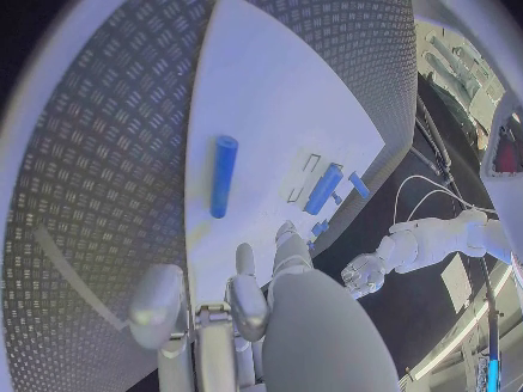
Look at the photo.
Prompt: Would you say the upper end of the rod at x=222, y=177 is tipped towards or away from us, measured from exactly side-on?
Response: Towards us

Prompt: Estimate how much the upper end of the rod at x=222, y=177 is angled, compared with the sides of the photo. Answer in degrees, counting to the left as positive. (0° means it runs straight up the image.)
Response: -9

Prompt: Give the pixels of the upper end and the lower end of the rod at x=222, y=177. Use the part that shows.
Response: x=229, y=136 and x=217, y=218

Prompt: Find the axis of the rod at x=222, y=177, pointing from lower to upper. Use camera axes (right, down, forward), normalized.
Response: x=0.30, y=-0.83, z=-0.48

